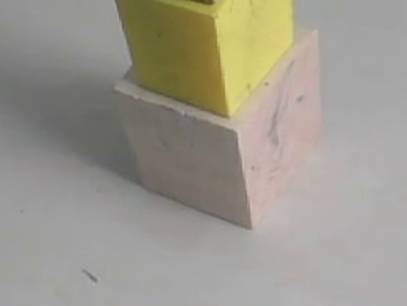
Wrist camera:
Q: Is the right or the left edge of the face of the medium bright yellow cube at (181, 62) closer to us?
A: Right.
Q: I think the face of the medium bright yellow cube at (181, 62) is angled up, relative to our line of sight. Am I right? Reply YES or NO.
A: NO
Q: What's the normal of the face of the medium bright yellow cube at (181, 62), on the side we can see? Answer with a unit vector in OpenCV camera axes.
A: x=-0.54, y=0.67, z=-0.51
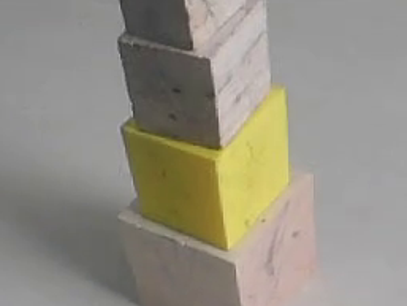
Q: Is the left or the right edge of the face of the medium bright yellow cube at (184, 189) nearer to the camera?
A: Right.
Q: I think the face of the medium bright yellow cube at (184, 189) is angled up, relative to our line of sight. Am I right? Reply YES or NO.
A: NO
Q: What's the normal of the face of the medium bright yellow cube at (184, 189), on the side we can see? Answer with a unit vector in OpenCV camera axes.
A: x=-0.56, y=0.57, z=-0.60
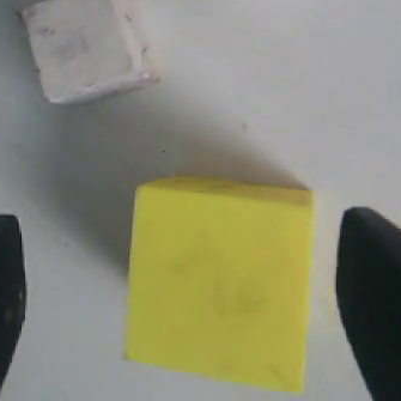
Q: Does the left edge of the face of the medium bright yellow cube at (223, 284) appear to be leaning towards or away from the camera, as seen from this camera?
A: Away.
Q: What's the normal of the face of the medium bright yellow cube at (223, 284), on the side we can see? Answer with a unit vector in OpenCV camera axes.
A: x=-0.18, y=0.12, z=-0.98
